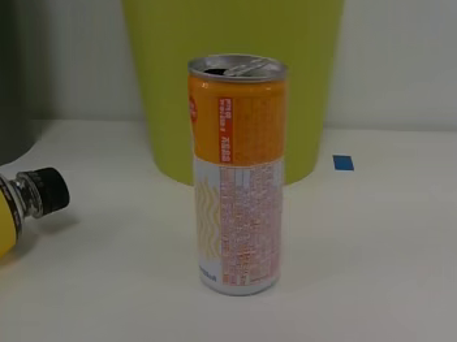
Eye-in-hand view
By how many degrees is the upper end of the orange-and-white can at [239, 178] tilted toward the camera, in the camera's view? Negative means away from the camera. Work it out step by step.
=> Ends: upper [238, 54]; lower [240, 294]
Axis, lower to upper (right, down, forward): (-0.01, -0.92, -0.40)
Result: 26
